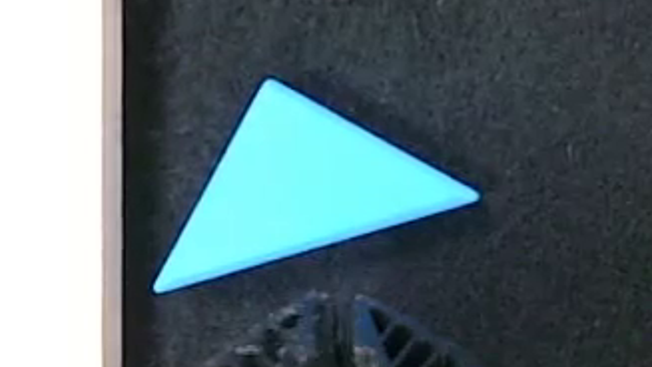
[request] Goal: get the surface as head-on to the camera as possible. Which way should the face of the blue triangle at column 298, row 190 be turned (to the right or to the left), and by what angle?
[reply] turn it right by 8°
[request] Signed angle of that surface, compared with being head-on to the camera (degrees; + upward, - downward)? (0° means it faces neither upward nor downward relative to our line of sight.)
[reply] -2
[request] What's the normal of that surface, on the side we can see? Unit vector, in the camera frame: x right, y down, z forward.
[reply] (-0.11, 0.03, -0.99)
